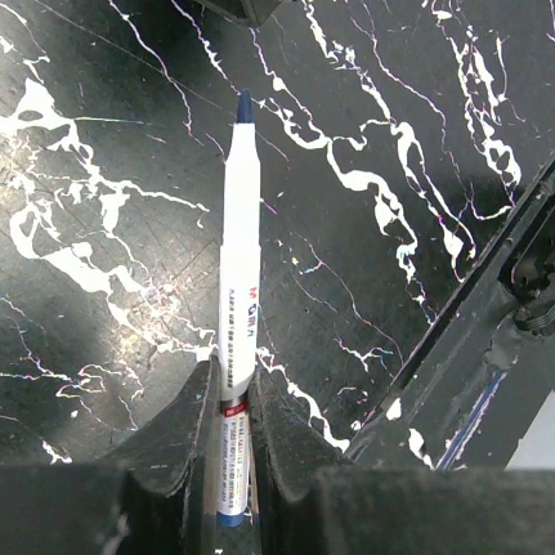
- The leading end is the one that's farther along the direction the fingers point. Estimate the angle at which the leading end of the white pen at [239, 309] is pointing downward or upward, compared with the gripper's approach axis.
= up by 67°
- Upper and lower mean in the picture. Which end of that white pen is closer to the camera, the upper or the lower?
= upper
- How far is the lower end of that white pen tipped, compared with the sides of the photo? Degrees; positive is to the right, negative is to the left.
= -2
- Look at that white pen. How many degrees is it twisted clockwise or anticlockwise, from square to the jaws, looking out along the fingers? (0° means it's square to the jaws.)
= clockwise by 2°
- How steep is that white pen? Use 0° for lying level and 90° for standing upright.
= 21°
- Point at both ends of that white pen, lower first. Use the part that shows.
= [232, 526] and [246, 90]
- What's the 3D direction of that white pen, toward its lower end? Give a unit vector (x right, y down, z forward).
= x=-0.06, y=0.92, z=0.38
